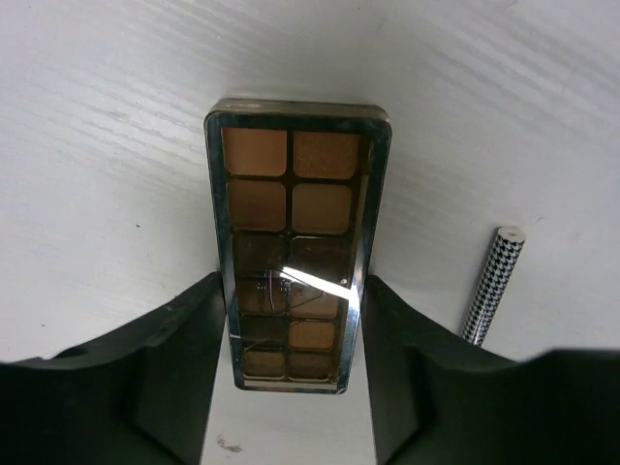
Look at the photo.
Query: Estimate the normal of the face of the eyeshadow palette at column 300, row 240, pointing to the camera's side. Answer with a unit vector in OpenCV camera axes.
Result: (-0.01, 0.54, -0.84)
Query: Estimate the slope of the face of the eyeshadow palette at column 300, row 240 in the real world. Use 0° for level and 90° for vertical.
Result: 2 degrees
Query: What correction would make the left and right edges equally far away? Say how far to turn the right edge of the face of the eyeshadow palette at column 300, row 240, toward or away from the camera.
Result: turn it 2 degrees away from the camera
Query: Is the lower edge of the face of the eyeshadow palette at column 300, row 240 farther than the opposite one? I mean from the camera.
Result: yes
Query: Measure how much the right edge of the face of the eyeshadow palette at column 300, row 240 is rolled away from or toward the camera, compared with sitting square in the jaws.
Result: 1 degree toward
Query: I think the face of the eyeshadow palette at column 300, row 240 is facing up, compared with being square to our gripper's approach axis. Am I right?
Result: yes
